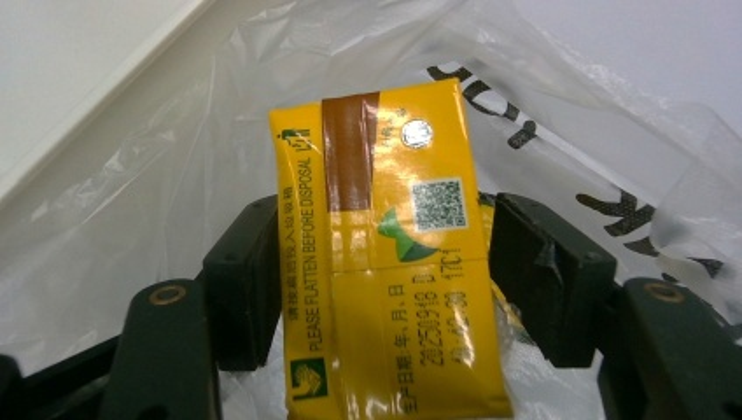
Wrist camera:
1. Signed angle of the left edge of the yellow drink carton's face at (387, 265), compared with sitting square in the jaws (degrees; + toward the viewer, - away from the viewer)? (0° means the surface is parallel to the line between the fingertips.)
-6
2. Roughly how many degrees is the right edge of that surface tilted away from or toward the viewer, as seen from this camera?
Toward by 3 degrees
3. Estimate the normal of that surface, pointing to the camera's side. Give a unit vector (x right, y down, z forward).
x=-0.09, y=-0.20, z=-0.98
